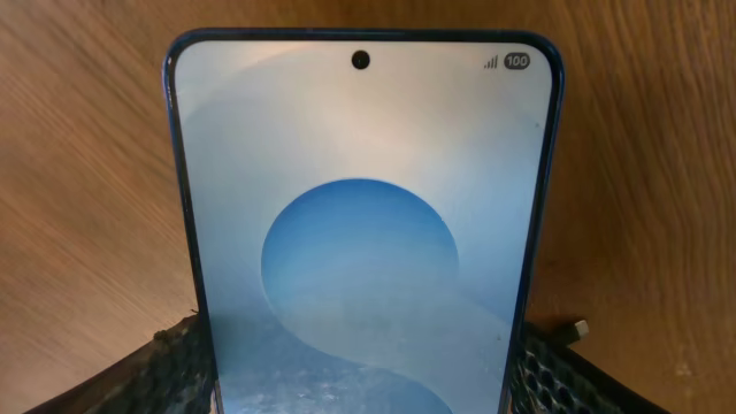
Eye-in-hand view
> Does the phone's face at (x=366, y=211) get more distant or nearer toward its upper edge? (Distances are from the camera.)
nearer
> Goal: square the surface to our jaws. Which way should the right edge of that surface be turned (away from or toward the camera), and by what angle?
turn it 2° away from the camera
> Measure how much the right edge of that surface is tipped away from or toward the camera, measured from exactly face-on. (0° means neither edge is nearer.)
2° toward the camera
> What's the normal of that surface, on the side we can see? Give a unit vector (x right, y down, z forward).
x=-0.03, y=0.29, z=-0.96
